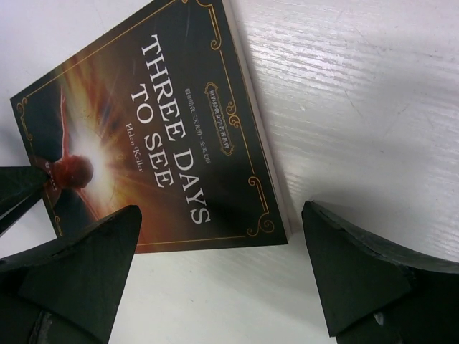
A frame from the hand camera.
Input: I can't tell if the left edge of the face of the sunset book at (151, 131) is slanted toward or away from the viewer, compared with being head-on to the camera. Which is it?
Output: Away
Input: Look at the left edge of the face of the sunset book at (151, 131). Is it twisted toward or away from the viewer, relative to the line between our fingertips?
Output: Away
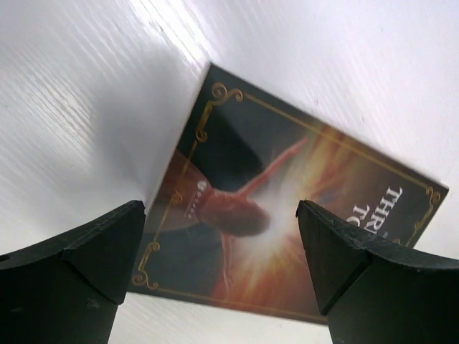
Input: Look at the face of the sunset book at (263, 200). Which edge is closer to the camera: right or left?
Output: Left
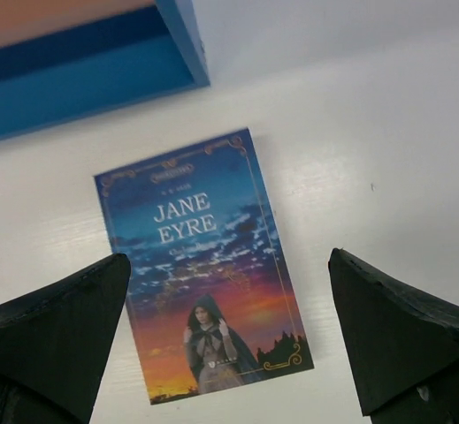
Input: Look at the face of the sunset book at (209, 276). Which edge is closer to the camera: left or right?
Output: Right
